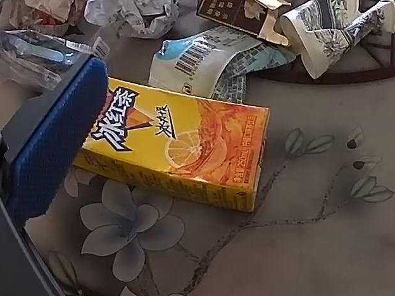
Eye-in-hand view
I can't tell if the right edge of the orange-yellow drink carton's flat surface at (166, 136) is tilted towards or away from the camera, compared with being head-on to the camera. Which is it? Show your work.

Normal (right, down, forward): [-0.07, -0.45, -0.89]
Result: Towards the camera

